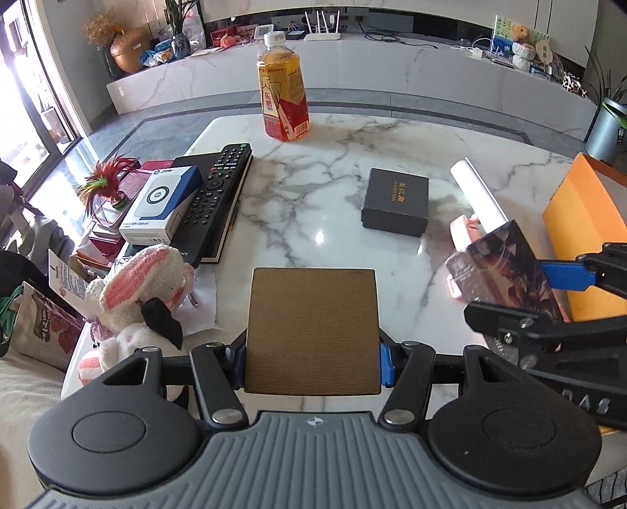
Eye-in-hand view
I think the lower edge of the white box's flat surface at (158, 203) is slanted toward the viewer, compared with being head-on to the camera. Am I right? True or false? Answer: True.
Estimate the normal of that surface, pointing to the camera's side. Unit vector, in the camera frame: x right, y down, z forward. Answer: x=-0.03, y=-0.59, z=-0.81
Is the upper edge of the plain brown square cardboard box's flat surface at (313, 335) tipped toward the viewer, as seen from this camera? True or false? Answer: False.
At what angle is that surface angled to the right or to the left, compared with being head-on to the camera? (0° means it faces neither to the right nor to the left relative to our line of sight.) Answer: 0°.
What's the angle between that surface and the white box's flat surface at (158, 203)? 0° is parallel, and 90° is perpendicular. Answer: 10°.
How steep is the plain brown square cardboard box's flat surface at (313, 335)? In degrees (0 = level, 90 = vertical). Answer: 11°.
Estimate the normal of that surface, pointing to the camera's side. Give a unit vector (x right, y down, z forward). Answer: x=0.01, y=-0.44, z=-0.90
